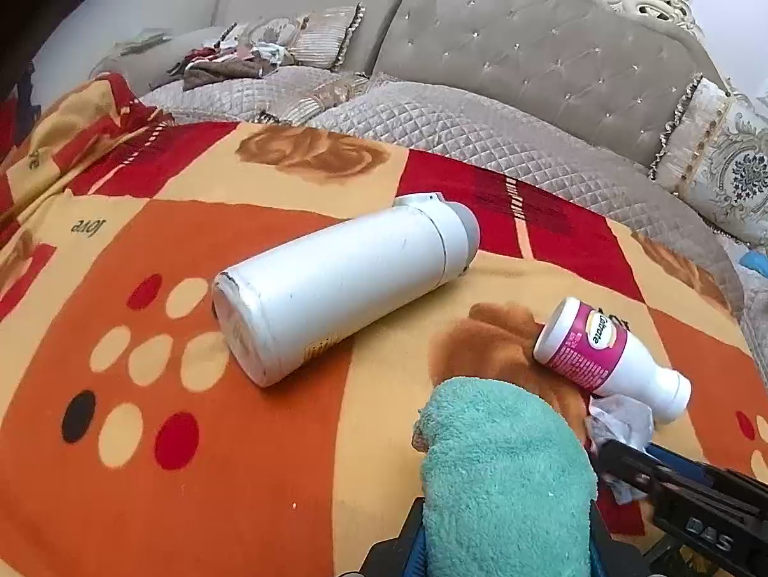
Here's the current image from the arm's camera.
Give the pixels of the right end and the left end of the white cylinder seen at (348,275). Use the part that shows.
(476,219) and (228,346)
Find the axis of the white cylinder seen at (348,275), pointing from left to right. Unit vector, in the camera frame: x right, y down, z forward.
[0.72, -0.39, 0.58]
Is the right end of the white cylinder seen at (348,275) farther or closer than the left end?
Farther.
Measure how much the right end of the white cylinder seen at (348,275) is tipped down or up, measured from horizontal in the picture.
Up by 27°.
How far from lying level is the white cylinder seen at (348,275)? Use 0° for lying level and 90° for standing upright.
0°.
